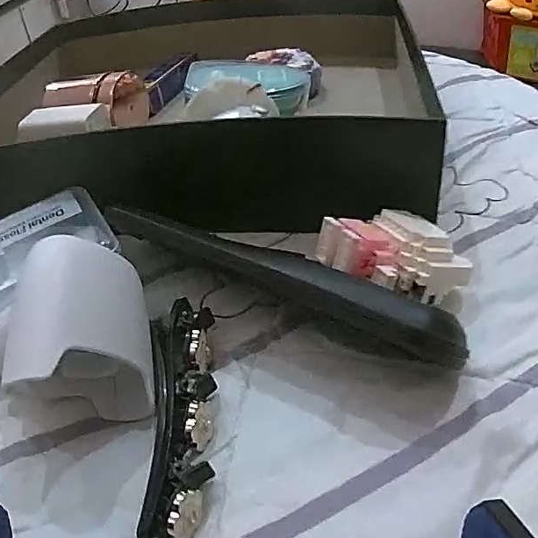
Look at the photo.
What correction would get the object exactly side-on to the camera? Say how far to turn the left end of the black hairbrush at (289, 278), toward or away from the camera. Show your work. Ends: left (104, 213); right (470, 350)
Axis, right to left (right, down, forward): (-0.83, -0.30, 0.47)
Result: Turn it toward the camera by 30 degrees.
